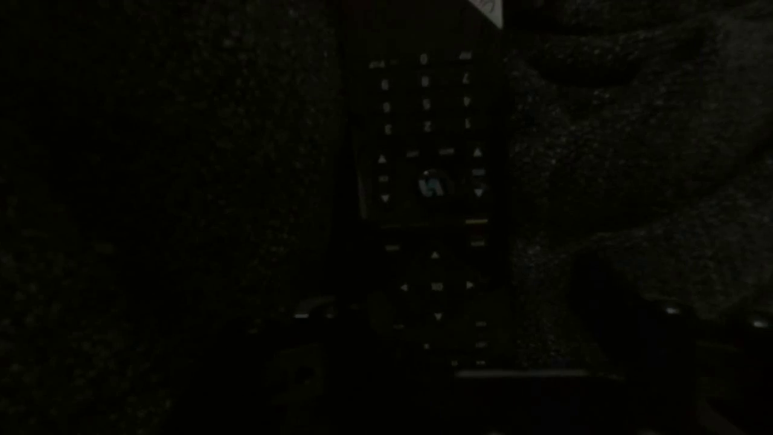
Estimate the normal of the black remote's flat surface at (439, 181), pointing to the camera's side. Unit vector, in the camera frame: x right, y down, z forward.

(-0.01, 0.20, -0.98)

